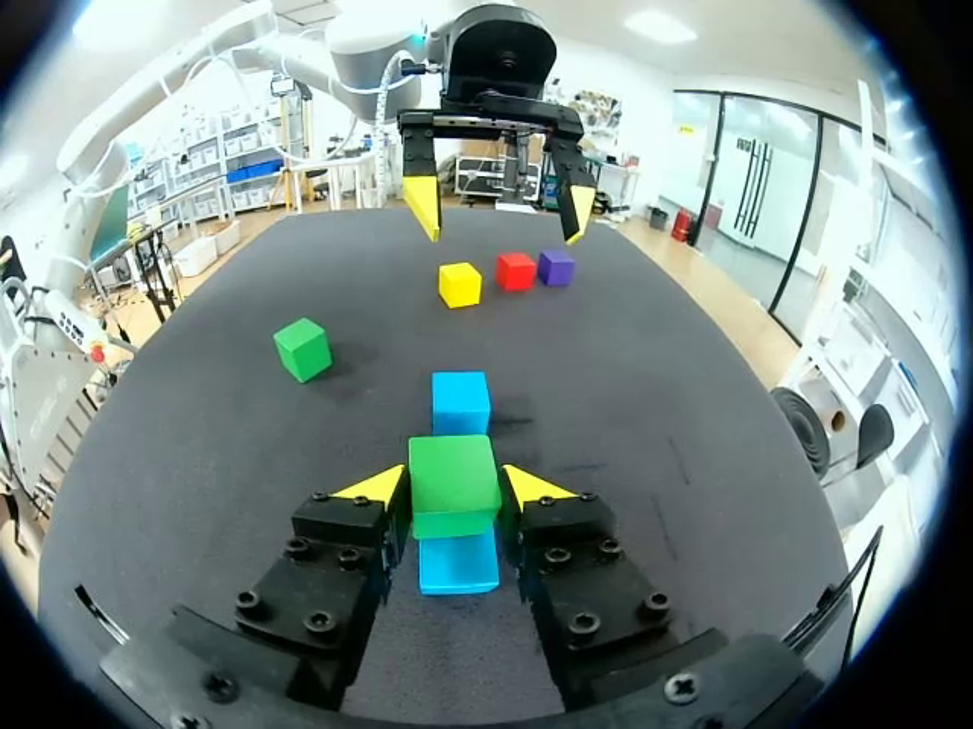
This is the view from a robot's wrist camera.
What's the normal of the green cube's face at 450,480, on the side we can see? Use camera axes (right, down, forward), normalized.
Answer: (0.11, -0.75, -0.65)
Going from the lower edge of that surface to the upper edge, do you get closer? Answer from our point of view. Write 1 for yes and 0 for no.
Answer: 0
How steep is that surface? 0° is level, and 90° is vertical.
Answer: 1°
